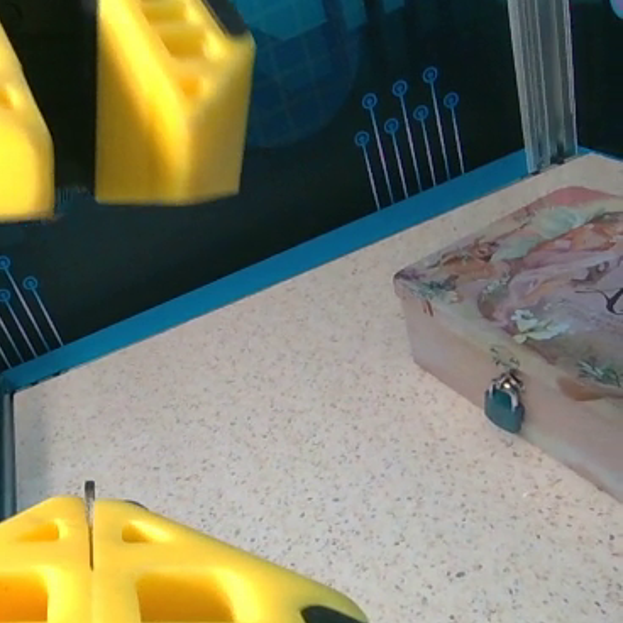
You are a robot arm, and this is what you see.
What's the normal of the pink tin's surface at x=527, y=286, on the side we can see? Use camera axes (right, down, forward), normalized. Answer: x=-0.21, y=-0.80, z=-0.57
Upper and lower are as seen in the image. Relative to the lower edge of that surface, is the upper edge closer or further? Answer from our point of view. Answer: Further.
